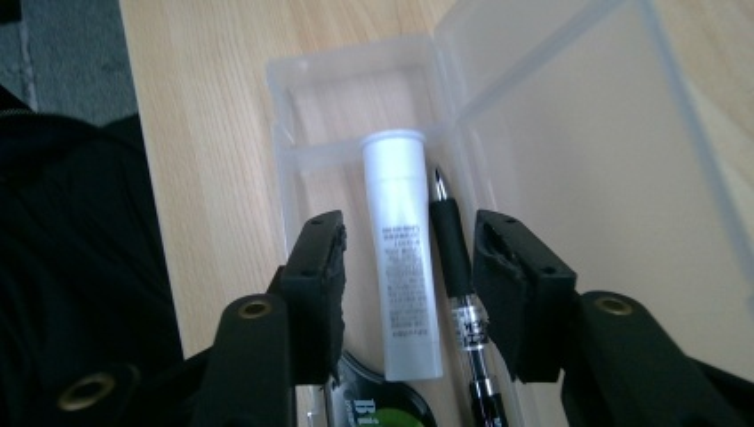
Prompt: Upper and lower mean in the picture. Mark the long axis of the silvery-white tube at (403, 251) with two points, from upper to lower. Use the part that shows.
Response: (394, 131) and (412, 379)

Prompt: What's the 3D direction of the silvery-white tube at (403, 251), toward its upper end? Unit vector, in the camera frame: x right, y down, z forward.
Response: [-0.06, -0.99, 0.15]

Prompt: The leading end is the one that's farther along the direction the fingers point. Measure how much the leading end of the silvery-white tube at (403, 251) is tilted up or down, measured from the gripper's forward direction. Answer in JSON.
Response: {"direction": "up", "degrees": 63}

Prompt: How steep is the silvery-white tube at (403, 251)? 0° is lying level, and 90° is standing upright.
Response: 4 deg

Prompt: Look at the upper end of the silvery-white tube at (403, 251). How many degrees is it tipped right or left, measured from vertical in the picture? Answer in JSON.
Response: {"direction": "left", "degrees": 4}

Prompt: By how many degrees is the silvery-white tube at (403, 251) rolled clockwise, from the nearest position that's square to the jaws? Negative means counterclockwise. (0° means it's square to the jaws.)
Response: -4

